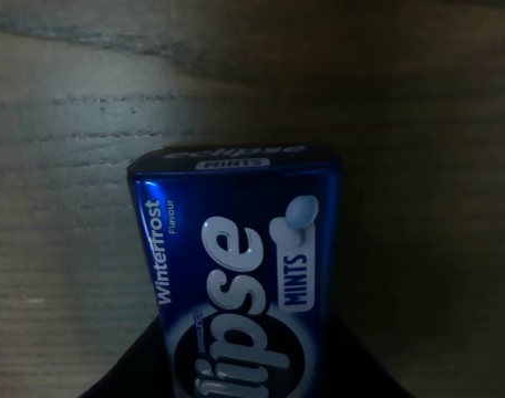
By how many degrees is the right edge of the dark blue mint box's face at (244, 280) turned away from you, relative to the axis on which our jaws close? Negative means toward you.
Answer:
3
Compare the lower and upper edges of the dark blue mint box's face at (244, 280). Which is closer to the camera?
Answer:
Upper.
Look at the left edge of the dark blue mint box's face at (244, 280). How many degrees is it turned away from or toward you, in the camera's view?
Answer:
4 degrees away.
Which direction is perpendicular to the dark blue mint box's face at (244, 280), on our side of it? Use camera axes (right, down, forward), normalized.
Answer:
[-0.05, 0.23, -0.97]
